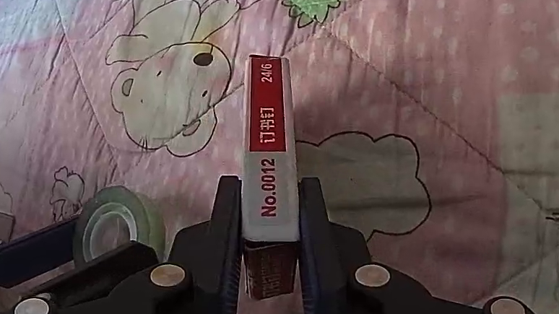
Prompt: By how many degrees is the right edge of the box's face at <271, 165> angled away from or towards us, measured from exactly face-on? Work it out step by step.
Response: Normal (right, down, forward): (0.03, -0.59, -0.80)
Result: 1 deg away.

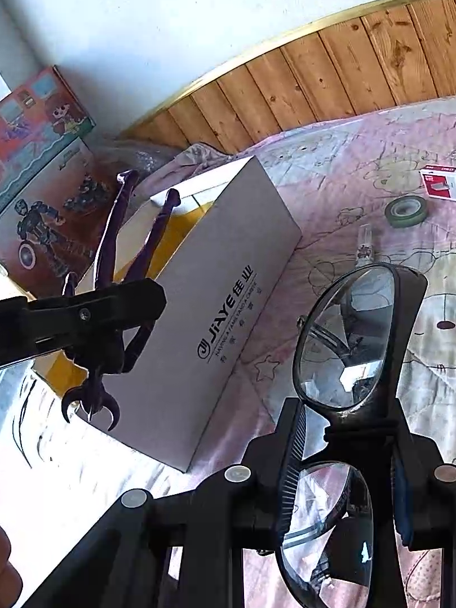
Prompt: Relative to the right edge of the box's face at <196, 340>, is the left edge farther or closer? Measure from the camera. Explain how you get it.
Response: Normal (right, down, forward): (0.70, 0.02, -0.72)
Result: Closer.

